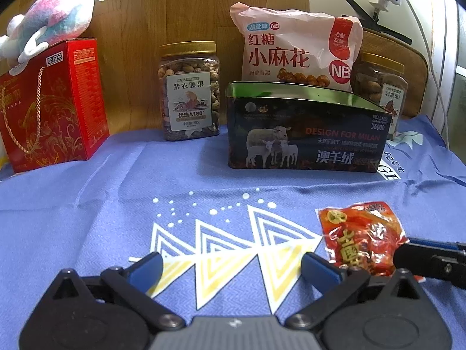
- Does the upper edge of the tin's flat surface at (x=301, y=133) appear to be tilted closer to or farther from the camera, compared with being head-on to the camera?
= closer to the camera
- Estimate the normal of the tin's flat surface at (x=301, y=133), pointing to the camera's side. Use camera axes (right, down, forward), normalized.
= [-0.01, 0.51, -0.86]
